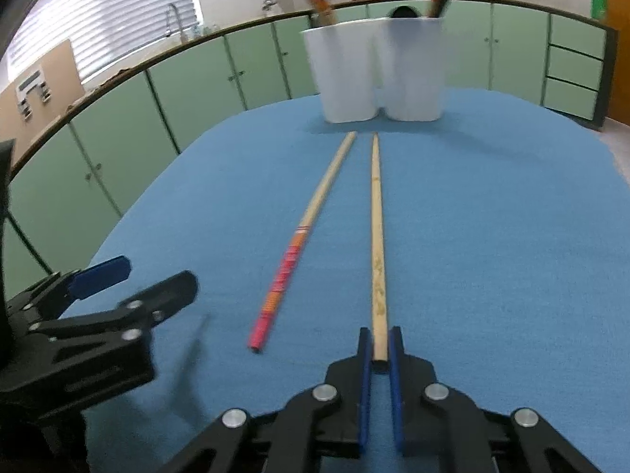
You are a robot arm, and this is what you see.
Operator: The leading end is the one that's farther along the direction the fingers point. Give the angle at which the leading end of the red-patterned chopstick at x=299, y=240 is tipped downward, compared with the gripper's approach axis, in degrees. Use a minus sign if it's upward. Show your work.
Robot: Ends: upper x=353, y=132; lower x=254, y=352
Axis, lower to upper (right, down, forward): x=0.29, y=-0.70, z=0.65
Fingers: x=0.21, y=-0.16, z=0.96
Result: -36
